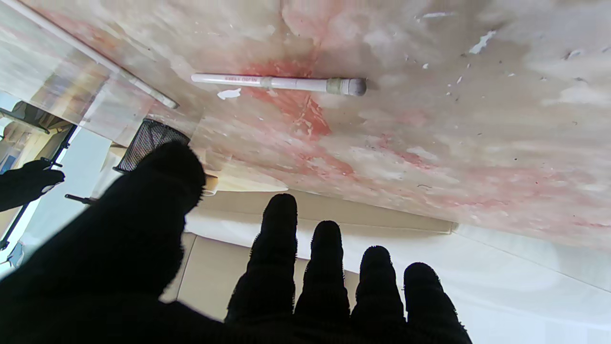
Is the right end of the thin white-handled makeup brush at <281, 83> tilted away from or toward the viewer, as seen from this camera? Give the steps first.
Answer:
Ends: right <366, 88>; left <191, 77>
Axis, left to right (right, down, forward): [0.89, 0.19, -0.41]
Result: toward the viewer
